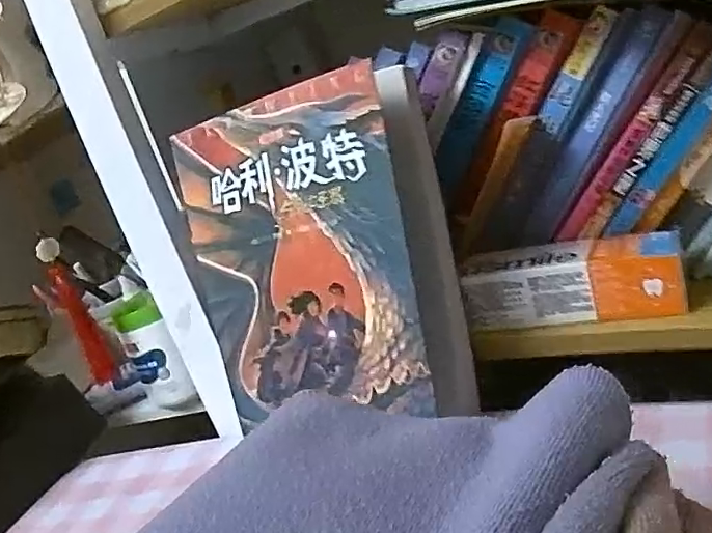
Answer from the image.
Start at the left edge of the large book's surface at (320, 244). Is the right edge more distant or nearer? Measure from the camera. Nearer.
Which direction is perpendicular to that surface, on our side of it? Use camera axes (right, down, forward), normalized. x=-0.60, y=0.17, z=-0.78
